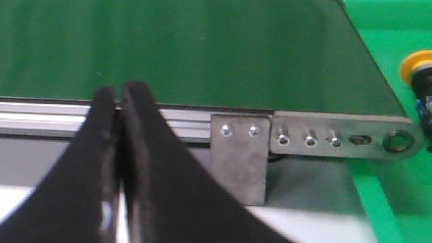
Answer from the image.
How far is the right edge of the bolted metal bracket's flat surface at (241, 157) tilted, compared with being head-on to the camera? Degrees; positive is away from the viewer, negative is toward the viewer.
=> 3
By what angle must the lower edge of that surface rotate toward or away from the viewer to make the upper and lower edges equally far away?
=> Turn it 44 degrees toward the viewer.
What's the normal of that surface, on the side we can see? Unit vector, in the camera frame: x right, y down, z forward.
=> [0.00, 0.64, -0.77]
